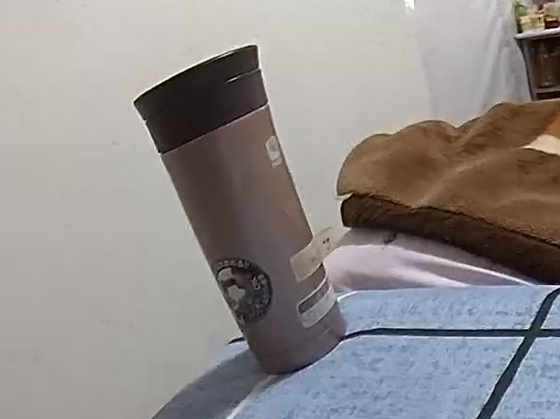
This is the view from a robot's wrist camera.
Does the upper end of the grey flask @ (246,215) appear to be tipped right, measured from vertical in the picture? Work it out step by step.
Ends: upper (194,65); lower (310,364)
Result: no
